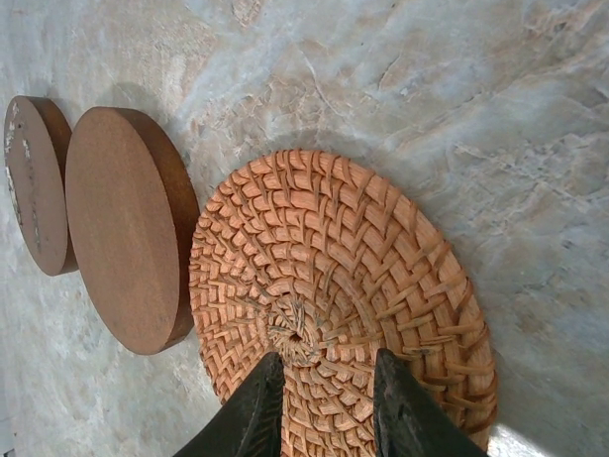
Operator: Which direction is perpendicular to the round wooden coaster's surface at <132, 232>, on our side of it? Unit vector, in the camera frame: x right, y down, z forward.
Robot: (-0.65, 0.17, -0.74)
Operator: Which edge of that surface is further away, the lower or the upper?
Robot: Lower
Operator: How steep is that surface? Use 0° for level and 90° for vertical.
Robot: 1°
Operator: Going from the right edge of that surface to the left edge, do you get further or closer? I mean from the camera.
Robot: Further
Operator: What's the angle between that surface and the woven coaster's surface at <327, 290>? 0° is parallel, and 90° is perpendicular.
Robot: 1°
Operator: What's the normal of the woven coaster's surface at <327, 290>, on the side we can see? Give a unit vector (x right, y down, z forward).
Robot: (-0.66, 0.16, -0.74)
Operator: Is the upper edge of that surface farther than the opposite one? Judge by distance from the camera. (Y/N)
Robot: N
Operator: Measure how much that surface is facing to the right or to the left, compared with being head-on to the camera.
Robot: Left by 40°
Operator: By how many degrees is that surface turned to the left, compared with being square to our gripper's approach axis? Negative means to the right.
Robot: 39
